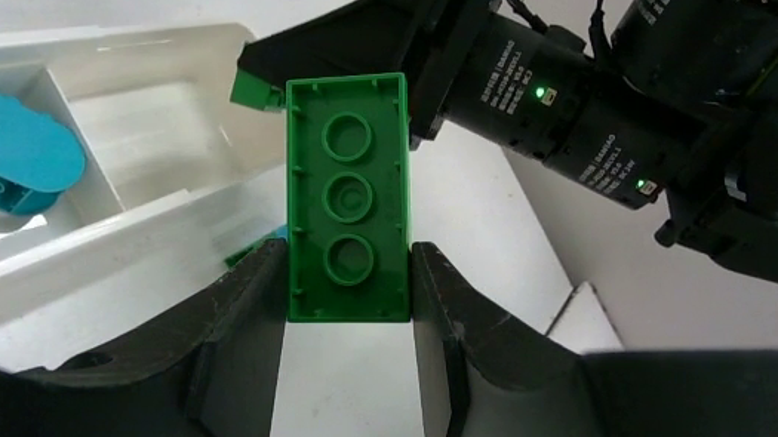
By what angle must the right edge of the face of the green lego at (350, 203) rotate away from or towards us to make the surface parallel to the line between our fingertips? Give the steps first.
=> Normal (right, down, forward): [-0.13, -0.10, -0.99]
Line between the fingertips: [1.00, -0.01, 0.01]
Result: turn it 8° away from us
